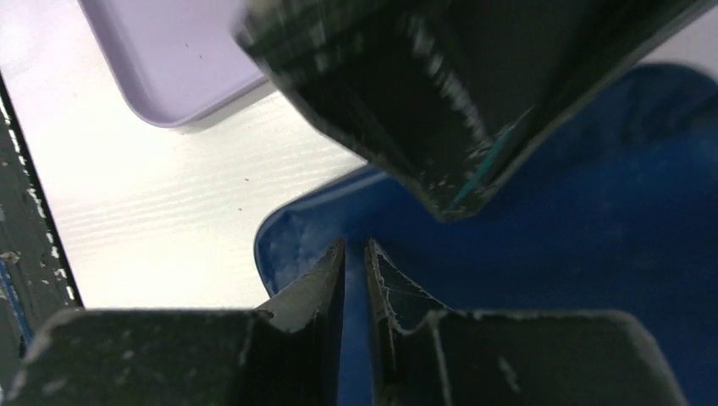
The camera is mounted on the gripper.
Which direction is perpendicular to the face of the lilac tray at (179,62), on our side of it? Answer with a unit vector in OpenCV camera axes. x=-0.22, y=0.16, z=-0.96
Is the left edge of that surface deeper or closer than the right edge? Deeper
